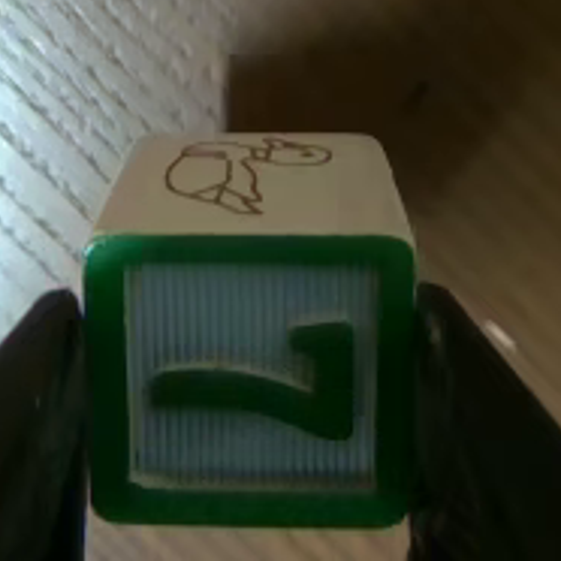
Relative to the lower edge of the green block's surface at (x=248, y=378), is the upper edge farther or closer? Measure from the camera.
Closer
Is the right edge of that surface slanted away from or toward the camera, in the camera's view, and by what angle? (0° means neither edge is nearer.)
2 degrees toward the camera
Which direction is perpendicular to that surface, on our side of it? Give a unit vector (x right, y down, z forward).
[0.01, 0.33, -0.94]
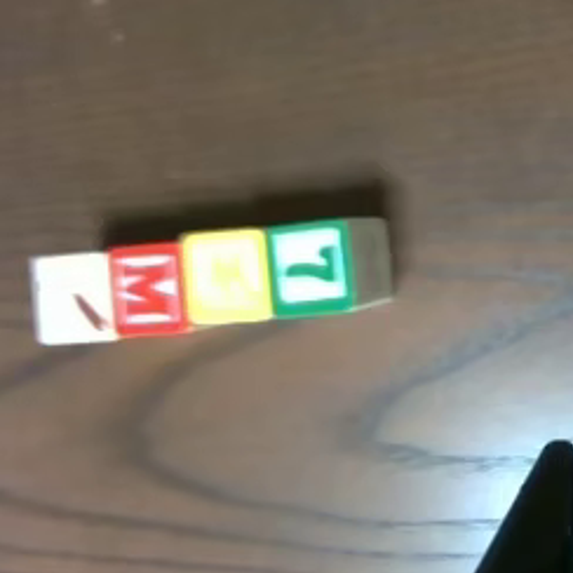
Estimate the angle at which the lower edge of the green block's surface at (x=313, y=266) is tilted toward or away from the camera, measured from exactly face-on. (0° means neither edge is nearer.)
3 degrees away from the camera
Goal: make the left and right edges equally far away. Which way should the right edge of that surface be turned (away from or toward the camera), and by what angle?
Turn it 29 degrees away from the camera
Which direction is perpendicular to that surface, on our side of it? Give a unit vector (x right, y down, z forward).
[-0.51, 0.07, -0.86]
